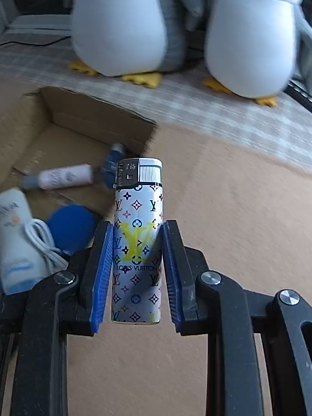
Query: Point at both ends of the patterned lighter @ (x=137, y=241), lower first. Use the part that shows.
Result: (x=132, y=324) and (x=141, y=157)
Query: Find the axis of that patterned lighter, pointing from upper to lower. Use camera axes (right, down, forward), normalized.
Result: x=-0.04, y=0.99, z=-0.14
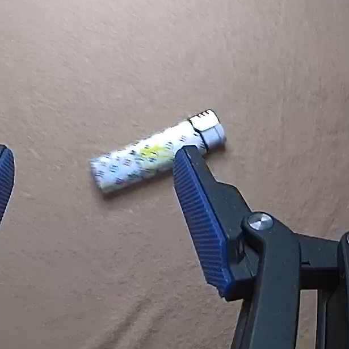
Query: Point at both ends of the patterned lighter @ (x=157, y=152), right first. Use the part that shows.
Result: (x=218, y=117) and (x=95, y=184)
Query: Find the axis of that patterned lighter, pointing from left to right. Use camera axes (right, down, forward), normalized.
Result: x=0.88, y=-0.48, z=0.05
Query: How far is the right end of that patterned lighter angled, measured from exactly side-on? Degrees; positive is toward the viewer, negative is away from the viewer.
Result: -2
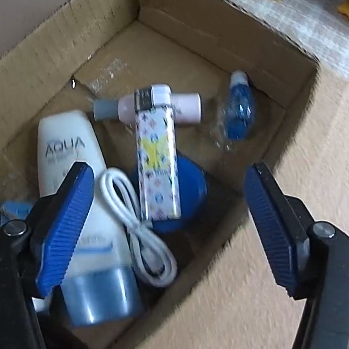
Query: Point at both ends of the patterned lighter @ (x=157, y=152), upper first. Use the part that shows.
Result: (x=154, y=85) and (x=160, y=220)
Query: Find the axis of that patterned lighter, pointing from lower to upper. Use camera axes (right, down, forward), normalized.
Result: x=-0.06, y=-0.99, z=0.11
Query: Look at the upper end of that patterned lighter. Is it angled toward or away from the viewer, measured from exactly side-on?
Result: Away from the viewer
